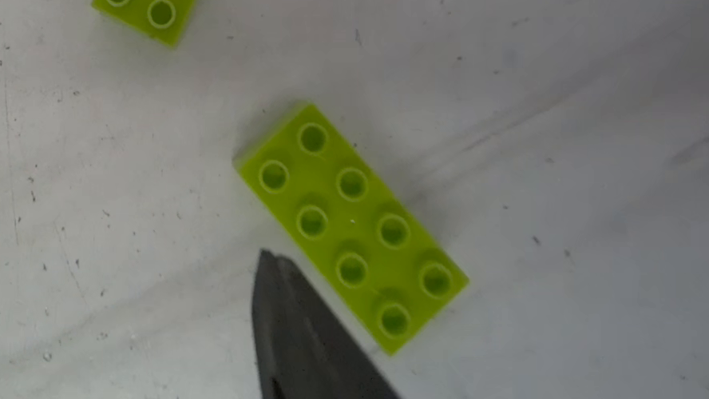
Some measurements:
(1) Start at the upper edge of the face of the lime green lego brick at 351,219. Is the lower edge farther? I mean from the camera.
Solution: Yes.
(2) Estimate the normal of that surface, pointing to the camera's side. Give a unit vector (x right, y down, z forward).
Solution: x=0.25, y=0.17, z=-0.95
